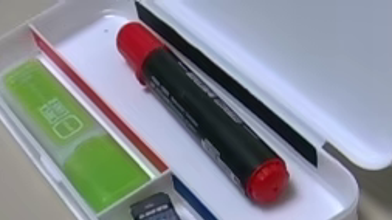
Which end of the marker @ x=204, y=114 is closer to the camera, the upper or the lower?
lower
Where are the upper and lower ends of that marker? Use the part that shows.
x=122, y=27 and x=281, y=195
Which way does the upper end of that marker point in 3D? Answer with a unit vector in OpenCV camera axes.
x=-0.50, y=-0.50, z=0.70
